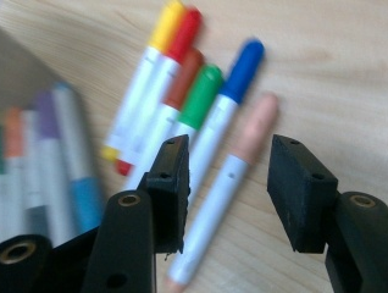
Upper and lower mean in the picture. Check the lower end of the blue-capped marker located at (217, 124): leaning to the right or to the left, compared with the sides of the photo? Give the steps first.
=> Ends: lower (180, 204); upper (256, 39)
Result: Left
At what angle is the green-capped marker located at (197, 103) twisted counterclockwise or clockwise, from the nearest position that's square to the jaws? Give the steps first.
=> Ends: upper (215, 66); lower (180, 140)
Axis, lower to upper (right, down, forward): (0.42, -0.90, 0.10)
Fingers: (0.03, -0.31, 0.95)
Result: 27° CW
